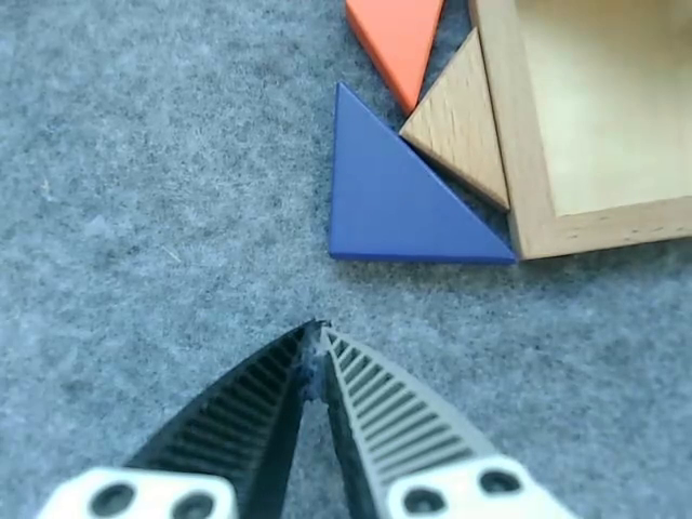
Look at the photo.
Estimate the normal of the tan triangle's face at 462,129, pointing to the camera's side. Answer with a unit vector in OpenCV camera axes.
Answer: [-0.03, -0.05, -1.00]
